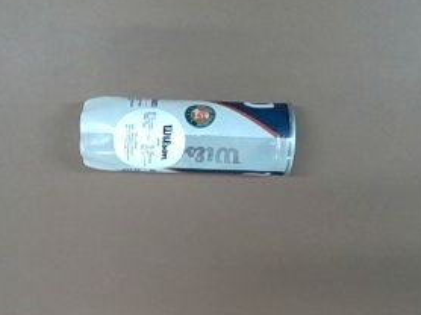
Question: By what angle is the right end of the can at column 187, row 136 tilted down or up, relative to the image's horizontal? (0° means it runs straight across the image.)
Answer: Down by 1 degree.

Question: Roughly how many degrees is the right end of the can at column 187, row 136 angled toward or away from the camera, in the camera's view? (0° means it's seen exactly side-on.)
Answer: Away from the camera by 3 degrees.

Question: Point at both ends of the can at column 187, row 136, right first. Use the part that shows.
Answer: column 295, row 139 and column 80, row 134

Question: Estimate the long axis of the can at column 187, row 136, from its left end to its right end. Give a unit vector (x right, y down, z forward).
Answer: x=1.00, y=0.02, z=0.09

